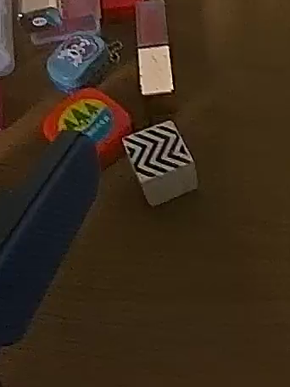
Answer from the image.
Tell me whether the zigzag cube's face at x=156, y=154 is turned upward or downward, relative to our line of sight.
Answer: upward
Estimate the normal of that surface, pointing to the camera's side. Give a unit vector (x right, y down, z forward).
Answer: (-0.14, -0.39, -0.91)
